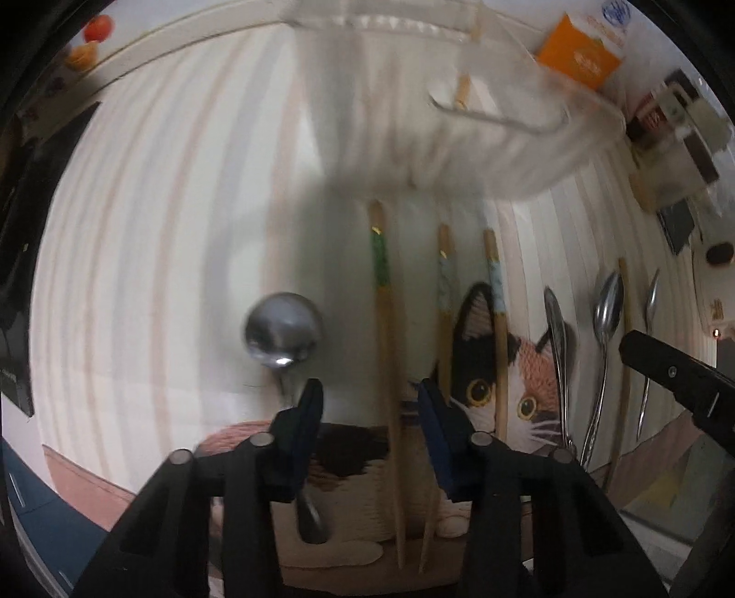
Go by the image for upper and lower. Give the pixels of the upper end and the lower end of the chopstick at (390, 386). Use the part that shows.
(374, 200) and (401, 568)
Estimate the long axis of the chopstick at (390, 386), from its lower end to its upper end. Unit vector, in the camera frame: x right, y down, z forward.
[-0.08, -0.98, 0.16]
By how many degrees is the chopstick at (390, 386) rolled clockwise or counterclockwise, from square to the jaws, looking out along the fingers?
5 degrees counterclockwise.
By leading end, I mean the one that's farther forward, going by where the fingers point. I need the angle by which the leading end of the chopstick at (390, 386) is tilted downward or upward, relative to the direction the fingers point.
68 degrees upward.
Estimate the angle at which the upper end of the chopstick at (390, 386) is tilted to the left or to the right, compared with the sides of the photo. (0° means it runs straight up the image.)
4 degrees to the left.
